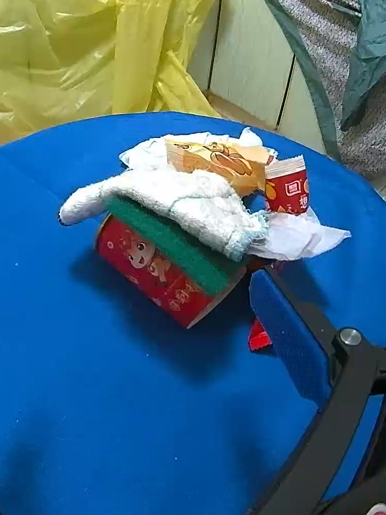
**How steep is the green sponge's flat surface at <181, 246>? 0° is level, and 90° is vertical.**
27°.

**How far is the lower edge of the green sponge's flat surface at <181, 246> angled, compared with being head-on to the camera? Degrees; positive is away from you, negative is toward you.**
-16

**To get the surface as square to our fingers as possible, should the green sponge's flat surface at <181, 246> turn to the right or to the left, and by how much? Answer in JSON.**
{"turn": "right", "degrees": 12}

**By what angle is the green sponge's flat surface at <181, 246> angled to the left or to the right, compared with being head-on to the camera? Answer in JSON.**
{"direction": "right", "degrees": 2}

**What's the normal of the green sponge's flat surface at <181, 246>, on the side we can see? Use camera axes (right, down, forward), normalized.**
x=0.08, y=-0.25, z=-0.97

